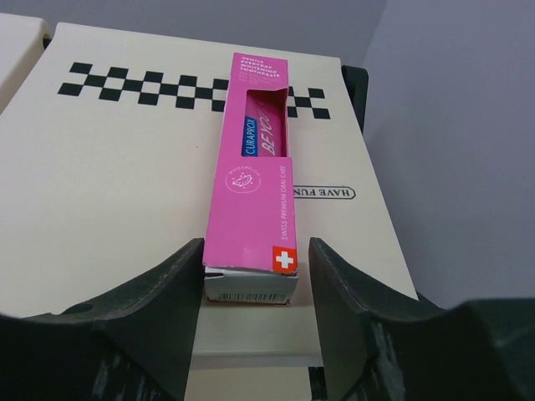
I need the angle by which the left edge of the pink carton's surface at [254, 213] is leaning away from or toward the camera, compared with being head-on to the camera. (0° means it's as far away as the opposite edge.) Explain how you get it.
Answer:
Normal (right, down, forward): x=0.07, y=-0.61, z=-0.79
Result: Toward the camera by 3°
